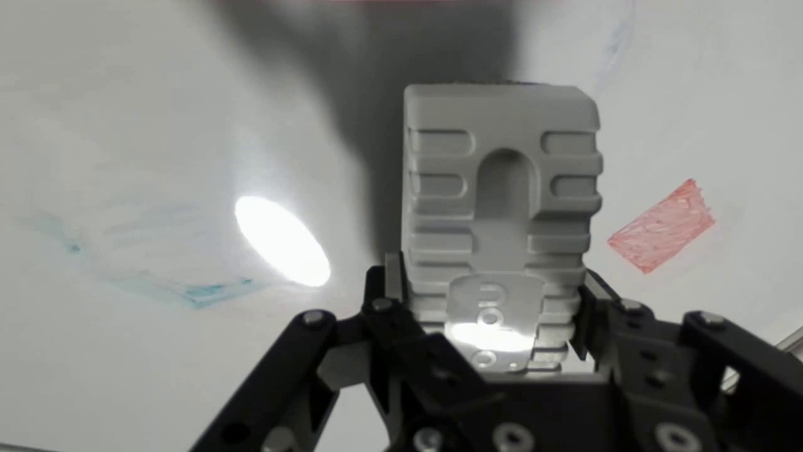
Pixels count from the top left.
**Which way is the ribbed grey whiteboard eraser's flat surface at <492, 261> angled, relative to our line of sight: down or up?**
down

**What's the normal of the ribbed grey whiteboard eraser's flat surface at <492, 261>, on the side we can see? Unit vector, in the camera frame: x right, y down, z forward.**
[0.06, 0.33, -0.94]

